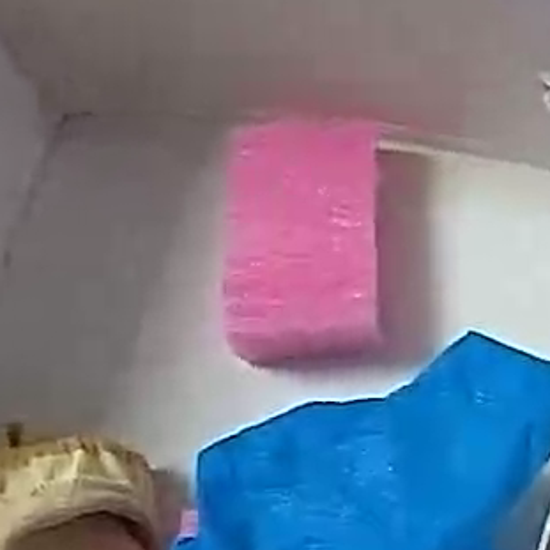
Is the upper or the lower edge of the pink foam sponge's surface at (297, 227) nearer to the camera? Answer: lower
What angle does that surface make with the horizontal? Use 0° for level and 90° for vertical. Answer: 3 degrees
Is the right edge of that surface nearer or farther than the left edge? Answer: nearer
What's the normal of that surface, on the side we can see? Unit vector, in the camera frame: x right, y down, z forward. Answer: x=-0.27, y=-0.40, z=-0.88
